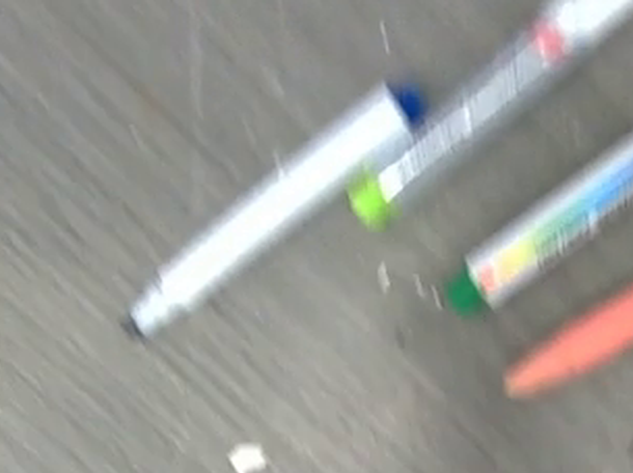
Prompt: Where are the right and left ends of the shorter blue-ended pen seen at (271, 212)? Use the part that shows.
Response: (418, 94) and (127, 328)

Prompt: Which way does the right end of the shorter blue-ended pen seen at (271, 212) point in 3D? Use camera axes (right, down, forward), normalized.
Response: x=0.78, y=-0.60, z=-0.19

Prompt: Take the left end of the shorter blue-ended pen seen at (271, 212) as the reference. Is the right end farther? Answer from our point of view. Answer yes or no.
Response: No.

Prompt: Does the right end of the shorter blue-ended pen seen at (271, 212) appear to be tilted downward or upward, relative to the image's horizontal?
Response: Up.

